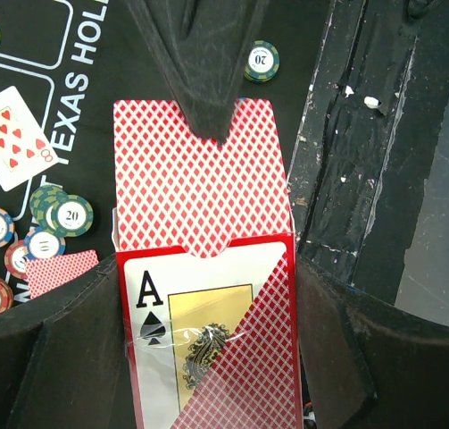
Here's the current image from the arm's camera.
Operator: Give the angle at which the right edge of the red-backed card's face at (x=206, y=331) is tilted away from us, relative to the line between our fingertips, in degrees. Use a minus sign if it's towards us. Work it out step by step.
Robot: Normal (right, down, forward): [0.17, 0.04, -0.99]
Line between the fingertips: [1.00, 0.01, 0.03]
Result: 8
